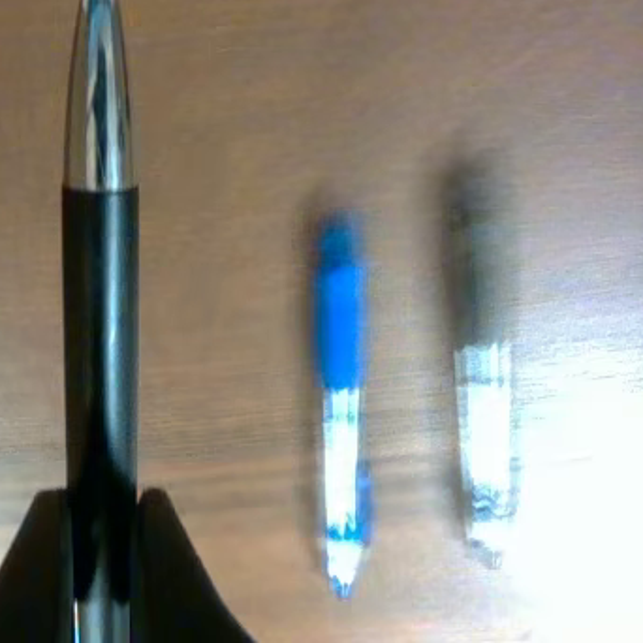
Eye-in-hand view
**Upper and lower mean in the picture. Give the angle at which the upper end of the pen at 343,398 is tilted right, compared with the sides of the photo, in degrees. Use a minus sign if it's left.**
-1

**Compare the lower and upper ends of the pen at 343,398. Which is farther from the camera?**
Lower

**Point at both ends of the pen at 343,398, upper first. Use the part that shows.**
339,215 and 347,597

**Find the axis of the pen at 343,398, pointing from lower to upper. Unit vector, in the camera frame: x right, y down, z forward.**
[-0.03, -0.89, -0.46]

